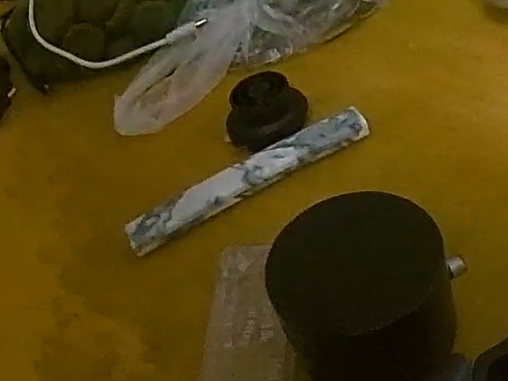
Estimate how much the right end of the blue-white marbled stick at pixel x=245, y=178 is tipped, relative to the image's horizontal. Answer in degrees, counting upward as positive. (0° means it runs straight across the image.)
29
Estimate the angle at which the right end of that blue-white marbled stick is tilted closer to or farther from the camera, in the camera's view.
4 degrees farther from the camera.
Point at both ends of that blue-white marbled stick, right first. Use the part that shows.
x=365, y=115 and x=129, y=246
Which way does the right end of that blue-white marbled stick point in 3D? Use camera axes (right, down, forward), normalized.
x=0.88, y=-0.47, z=0.07
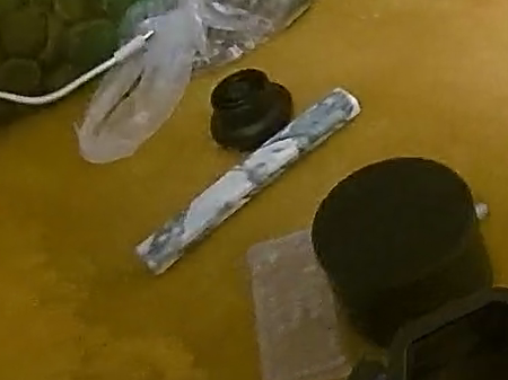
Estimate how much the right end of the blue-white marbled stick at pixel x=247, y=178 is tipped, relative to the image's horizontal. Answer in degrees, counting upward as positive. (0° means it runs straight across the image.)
40
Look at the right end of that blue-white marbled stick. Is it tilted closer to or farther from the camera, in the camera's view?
Farther from the camera.
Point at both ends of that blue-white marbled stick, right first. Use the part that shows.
x=352, y=93 and x=145, y=264
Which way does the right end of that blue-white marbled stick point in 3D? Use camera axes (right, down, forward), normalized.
x=0.76, y=-0.62, z=0.17
